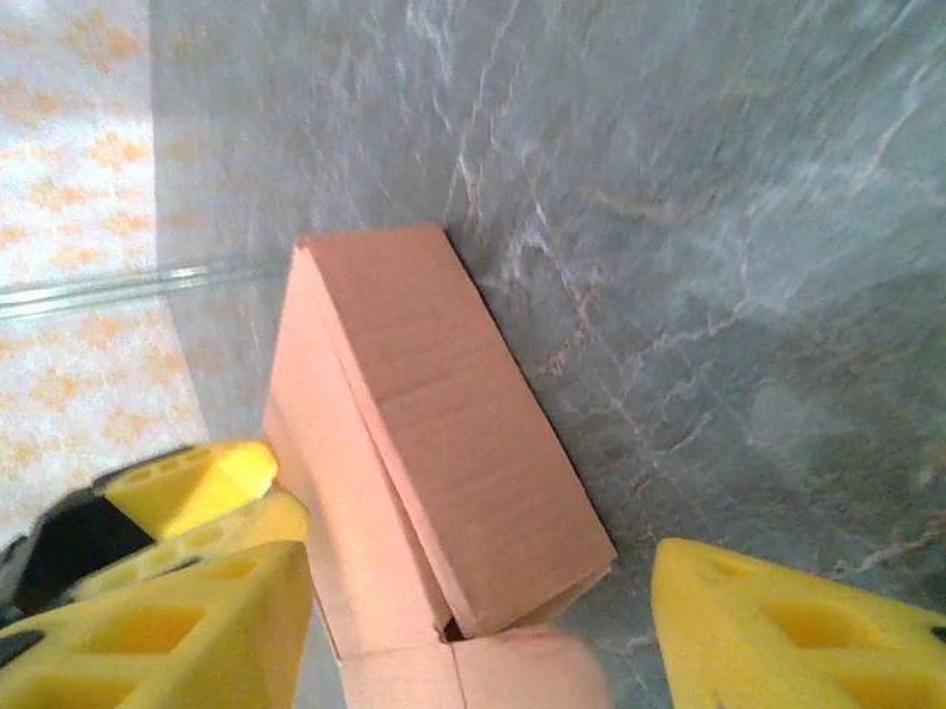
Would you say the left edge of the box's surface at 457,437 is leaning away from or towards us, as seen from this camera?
Towards.
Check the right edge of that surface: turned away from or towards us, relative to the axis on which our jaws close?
Away.
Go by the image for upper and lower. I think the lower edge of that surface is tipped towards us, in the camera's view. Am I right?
Yes.
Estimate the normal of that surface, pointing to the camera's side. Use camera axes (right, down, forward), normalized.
(0.30, -0.45, -0.84)
